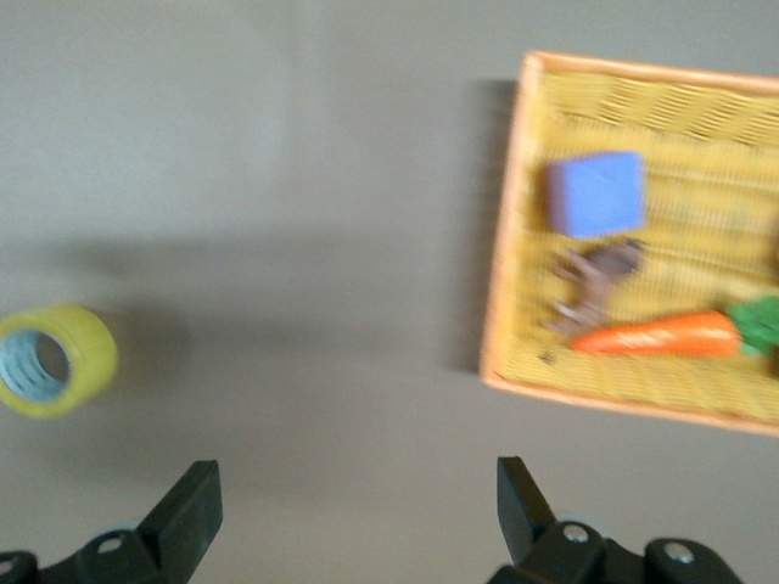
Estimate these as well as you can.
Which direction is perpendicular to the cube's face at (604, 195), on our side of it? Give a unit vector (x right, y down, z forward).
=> (-0.02, 0.20, -0.98)
